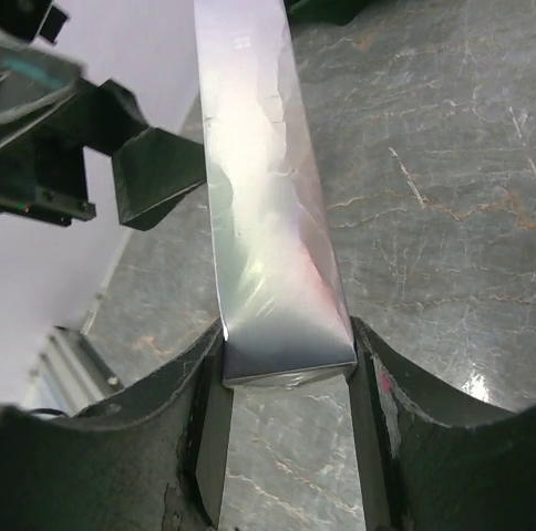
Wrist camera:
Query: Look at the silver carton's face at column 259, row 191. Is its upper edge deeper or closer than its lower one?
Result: deeper
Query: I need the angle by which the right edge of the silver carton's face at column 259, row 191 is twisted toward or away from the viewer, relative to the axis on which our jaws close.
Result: 5 degrees toward
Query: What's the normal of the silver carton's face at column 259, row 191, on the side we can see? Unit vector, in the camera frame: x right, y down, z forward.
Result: x=-0.15, y=-0.39, z=-0.91
